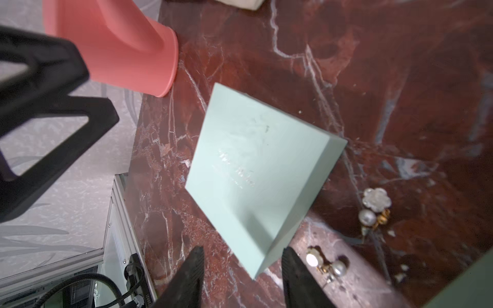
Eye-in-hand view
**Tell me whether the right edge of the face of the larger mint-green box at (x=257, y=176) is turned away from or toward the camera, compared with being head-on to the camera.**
toward

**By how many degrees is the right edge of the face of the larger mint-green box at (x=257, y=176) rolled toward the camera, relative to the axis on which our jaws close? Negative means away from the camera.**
41

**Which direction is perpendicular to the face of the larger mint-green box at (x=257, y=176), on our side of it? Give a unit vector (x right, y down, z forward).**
x=-0.64, y=-0.01, z=-0.77

